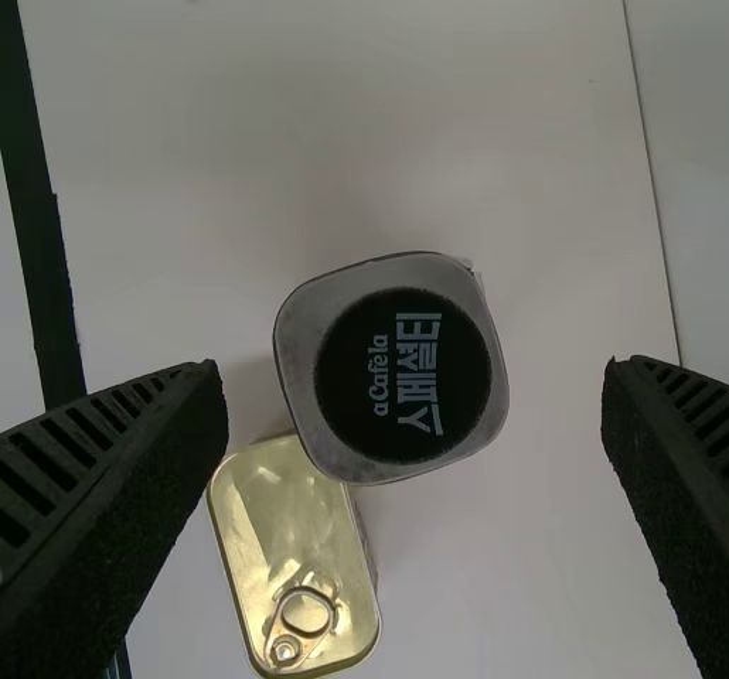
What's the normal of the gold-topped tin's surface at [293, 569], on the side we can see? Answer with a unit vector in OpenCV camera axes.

x=-0.06, y=0.02, z=-1.00

